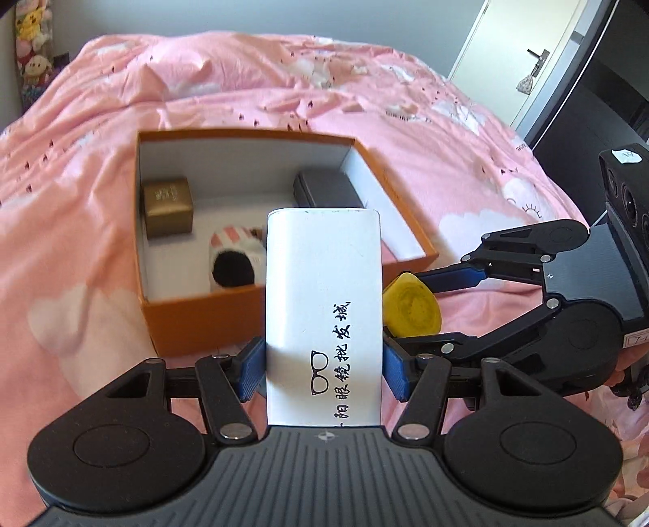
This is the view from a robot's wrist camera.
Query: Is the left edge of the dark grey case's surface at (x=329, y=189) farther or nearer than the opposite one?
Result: nearer
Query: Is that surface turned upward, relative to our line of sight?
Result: yes
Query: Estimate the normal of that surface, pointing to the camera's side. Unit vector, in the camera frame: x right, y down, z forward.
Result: [0.32, -0.57, -0.76]
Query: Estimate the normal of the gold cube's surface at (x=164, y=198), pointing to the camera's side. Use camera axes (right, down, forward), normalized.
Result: [0.43, -0.52, -0.74]
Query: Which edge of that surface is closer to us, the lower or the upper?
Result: lower
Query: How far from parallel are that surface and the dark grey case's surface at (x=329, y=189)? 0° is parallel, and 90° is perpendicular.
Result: 7°
